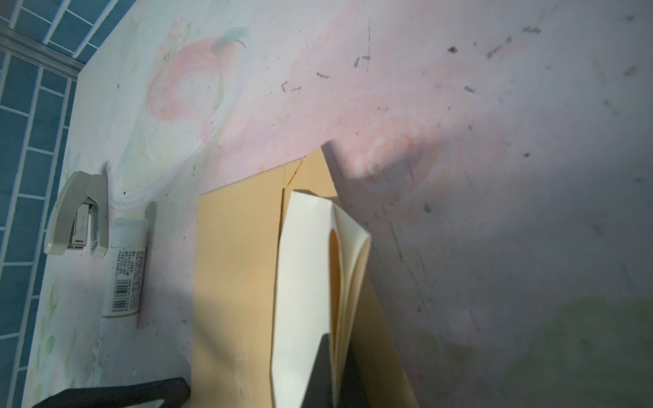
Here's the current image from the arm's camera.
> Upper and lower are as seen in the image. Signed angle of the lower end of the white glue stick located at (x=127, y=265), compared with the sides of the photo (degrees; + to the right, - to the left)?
-7
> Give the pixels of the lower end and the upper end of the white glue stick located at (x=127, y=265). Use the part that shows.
(x=121, y=316) and (x=133, y=218)
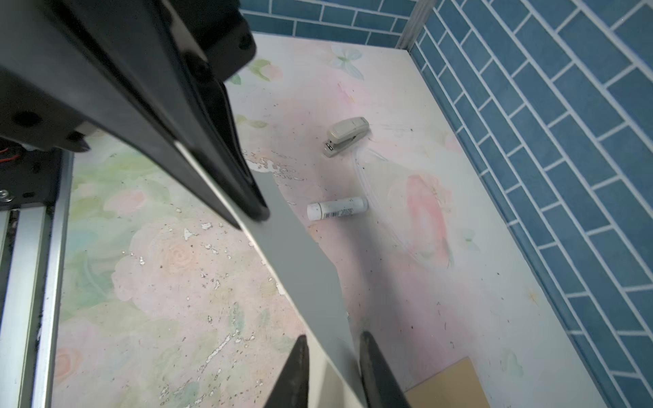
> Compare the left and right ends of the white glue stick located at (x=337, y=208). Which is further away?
the right end
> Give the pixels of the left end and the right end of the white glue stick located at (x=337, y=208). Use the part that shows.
(x=307, y=214) and (x=368, y=203)
